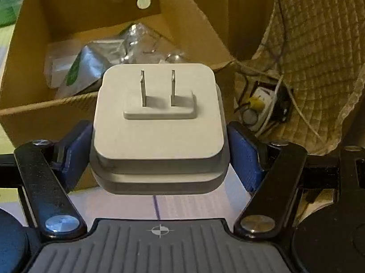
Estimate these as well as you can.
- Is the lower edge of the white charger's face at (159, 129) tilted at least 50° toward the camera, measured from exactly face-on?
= No.
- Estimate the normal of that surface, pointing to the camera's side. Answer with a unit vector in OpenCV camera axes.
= [0.03, -0.56, -0.83]
